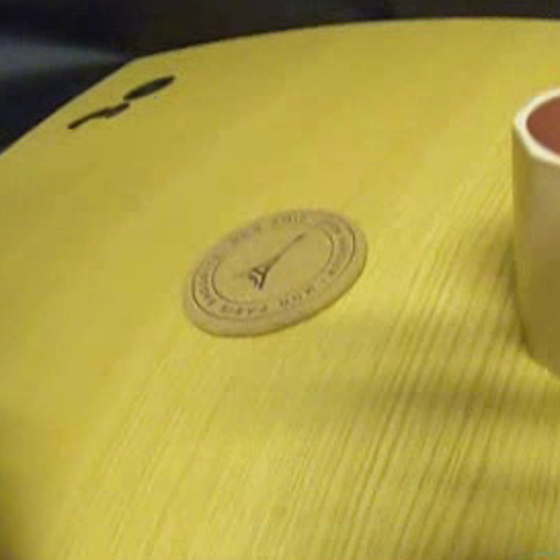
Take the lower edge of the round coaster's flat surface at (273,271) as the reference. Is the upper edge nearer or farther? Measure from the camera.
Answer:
farther
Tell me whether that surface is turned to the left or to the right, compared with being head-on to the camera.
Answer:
left
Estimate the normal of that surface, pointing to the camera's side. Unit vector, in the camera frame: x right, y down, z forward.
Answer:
(-0.30, -0.74, -0.60)
